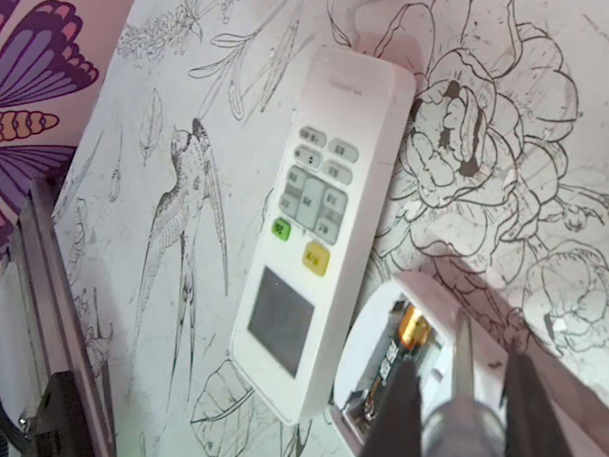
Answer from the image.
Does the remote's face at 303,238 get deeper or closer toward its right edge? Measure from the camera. closer
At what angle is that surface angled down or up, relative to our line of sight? 2 degrees up
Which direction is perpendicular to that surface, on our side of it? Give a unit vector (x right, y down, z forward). (-0.80, -0.04, -0.60)
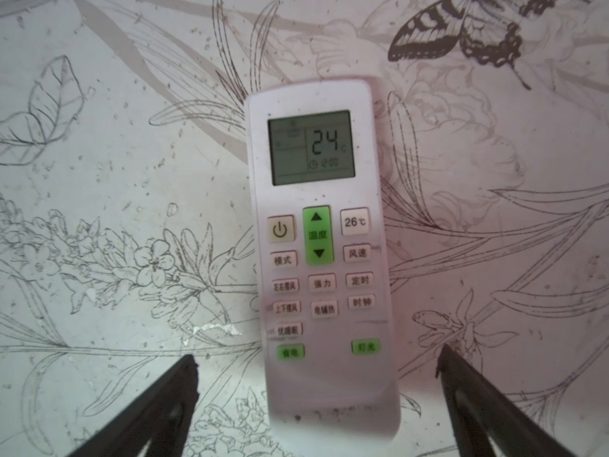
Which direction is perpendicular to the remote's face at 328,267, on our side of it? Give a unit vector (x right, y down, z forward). (-0.11, 0.02, -0.99)
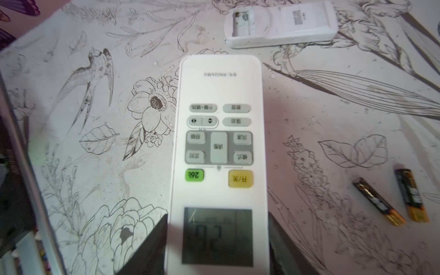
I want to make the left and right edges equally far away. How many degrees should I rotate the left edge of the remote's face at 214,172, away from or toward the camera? turn it 3 degrees toward the camera
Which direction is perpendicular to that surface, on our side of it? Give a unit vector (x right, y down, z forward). (-0.01, -0.23, -0.97)
